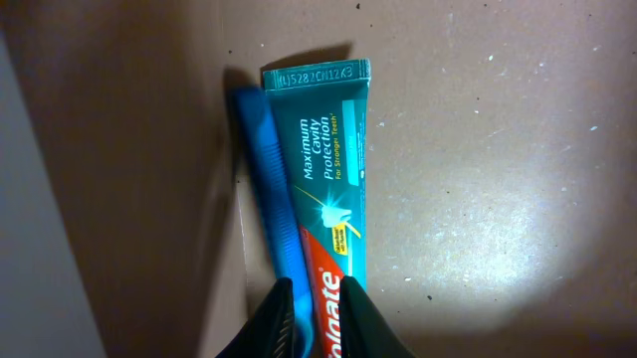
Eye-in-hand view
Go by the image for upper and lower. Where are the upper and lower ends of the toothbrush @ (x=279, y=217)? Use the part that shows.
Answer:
(x=246, y=87) and (x=314, y=354)
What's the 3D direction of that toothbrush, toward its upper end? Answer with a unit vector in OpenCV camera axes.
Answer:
[-0.20, -0.95, -0.24]
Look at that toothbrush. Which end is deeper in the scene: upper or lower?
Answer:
The lower end
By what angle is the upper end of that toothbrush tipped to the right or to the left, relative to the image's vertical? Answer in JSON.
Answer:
{"direction": "left", "degrees": 14}
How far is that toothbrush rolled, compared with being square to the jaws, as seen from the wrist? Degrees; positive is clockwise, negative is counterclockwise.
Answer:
-13
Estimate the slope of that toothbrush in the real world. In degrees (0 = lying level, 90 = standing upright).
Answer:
6°
